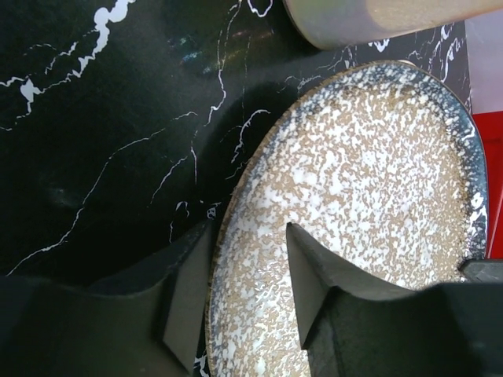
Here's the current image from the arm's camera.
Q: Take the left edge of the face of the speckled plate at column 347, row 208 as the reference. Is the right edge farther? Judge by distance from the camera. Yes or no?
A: Yes.
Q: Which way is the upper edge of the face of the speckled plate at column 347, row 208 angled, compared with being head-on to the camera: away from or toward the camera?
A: Toward.
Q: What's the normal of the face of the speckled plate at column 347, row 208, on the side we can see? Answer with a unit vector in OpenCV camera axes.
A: x=0.51, y=0.14, z=-0.85
